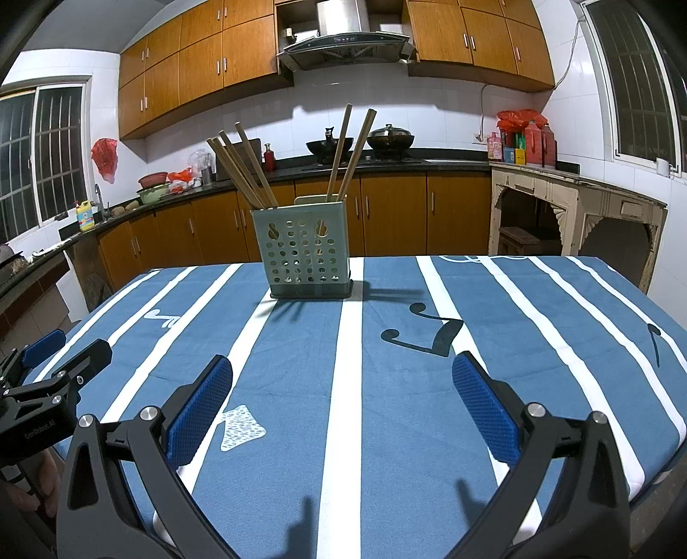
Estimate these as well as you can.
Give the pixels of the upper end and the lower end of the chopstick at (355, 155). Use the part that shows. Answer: (373, 109) and (339, 202)
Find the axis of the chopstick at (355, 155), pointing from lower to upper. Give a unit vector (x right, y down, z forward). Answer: x=0.32, y=-0.82, z=-0.47
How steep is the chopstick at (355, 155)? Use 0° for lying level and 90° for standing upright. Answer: 67°
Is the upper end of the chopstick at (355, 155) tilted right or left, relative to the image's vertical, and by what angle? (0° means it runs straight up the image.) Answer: Right by 20°
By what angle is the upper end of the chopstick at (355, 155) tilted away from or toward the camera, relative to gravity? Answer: Toward the camera by 2°
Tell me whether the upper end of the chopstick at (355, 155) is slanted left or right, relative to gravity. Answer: Right
